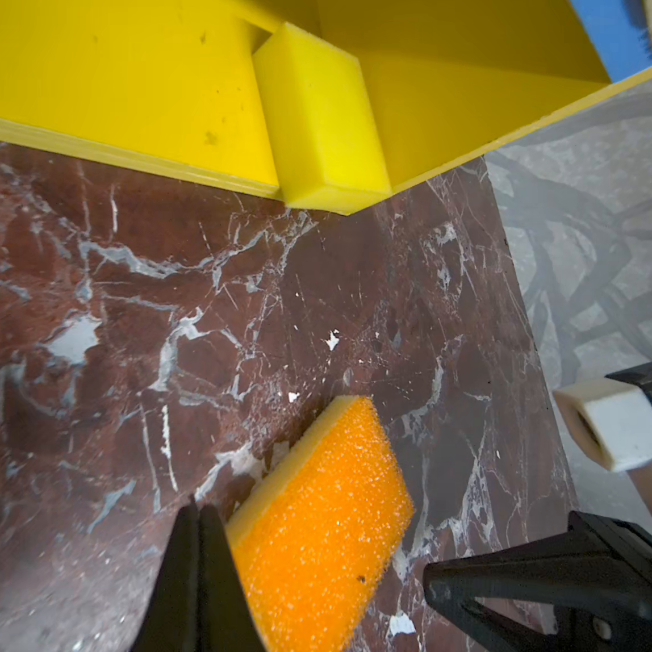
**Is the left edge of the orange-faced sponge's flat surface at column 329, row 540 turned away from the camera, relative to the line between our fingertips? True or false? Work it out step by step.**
Normal (right, down, forward): (0.78, -0.19, -0.60)
Line between the fingertips: (0.95, -0.01, 0.33)
Result: False.

